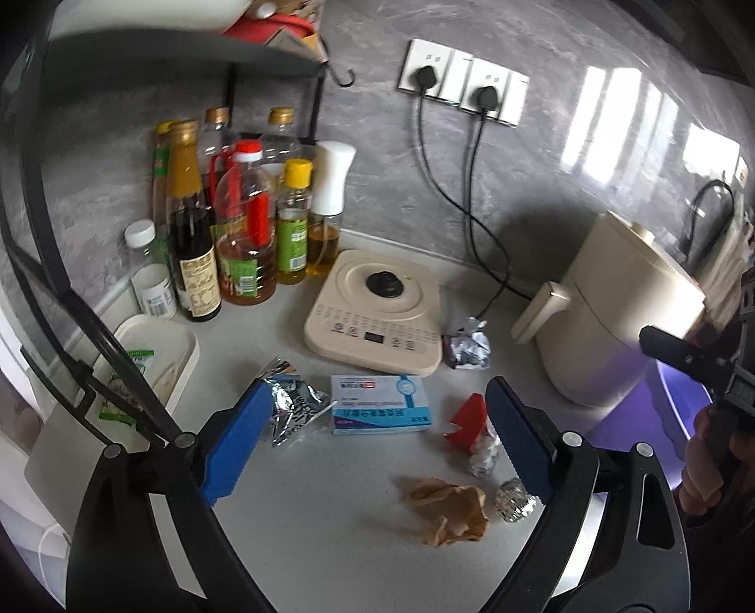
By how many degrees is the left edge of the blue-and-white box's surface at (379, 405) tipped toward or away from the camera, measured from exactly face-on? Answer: Toward by 14 degrees
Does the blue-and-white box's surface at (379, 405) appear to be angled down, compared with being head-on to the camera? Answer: No
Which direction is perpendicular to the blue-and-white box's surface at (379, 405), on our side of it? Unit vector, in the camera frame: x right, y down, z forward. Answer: x=0.21, y=-0.73, z=-0.65
